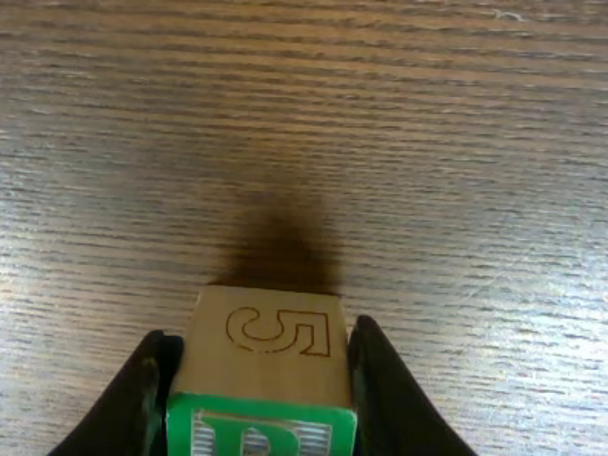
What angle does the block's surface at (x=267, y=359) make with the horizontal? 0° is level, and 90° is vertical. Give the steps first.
Normal (right, down, forward): x=0.10, y=-0.90, z=-0.42
Up: x=-0.01, y=0.42, z=-0.91
Result: 90 deg
